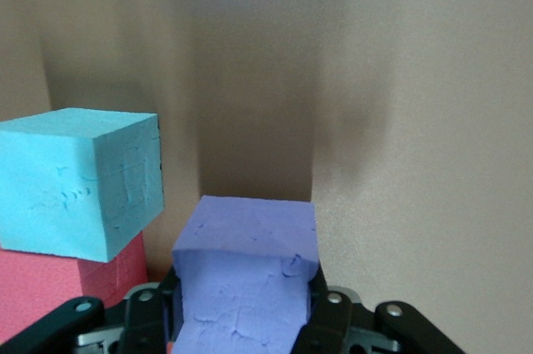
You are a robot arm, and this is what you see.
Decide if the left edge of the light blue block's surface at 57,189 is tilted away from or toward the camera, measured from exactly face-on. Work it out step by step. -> Normal (right, down, forward): [-0.13, 0.32, -0.94]
Result: Away
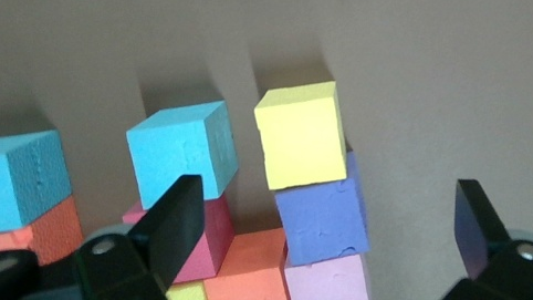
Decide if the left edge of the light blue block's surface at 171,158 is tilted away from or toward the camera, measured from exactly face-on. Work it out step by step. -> Normal (right, down, forward): [-0.15, 0.32, -0.93]
Result: Away
